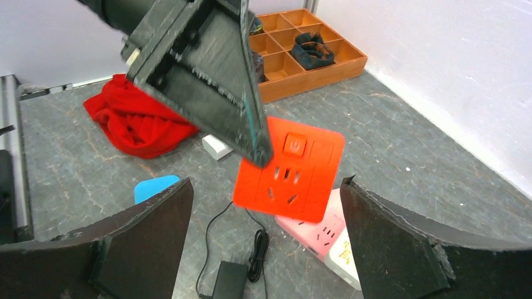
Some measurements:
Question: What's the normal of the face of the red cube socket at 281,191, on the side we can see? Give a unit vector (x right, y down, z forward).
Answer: [-0.01, 0.11, -0.99]

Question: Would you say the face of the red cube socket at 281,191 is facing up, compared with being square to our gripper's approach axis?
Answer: yes

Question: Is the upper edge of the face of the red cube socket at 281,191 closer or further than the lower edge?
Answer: closer

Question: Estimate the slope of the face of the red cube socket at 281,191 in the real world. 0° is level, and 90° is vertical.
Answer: 47 degrees

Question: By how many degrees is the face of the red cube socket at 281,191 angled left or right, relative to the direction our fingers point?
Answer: 0 degrees

